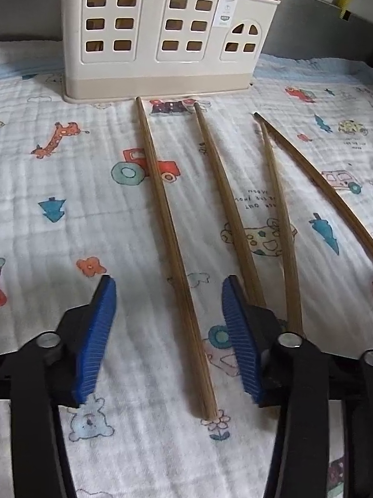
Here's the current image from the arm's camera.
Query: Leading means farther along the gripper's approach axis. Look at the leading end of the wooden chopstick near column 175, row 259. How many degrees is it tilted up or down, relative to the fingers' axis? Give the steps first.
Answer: Ends: upper column 138, row 97; lower column 212, row 419
Axis, lower to upper (right, down, forward): (-0.22, -0.87, 0.44)
Fingers: (-0.06, -0.40, 0.92)
Result: 39 degrees up
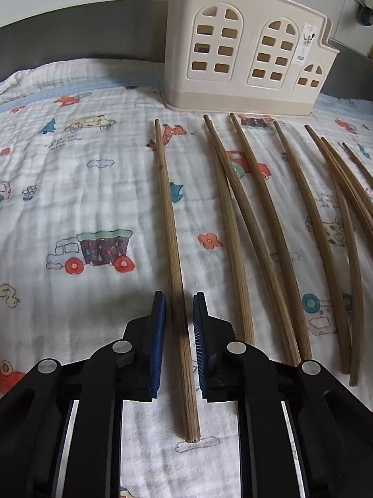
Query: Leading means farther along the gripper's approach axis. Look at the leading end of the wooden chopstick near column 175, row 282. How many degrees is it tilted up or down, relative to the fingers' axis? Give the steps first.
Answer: Ends: upper column 157, row 119; lower column 196, row 441
Axis, lower to upper (right, down, forward): (-0.13, -0.88, 0.46)
Fingers: (-0.04, -0.31, 0.95)
Result: 44 degrees up
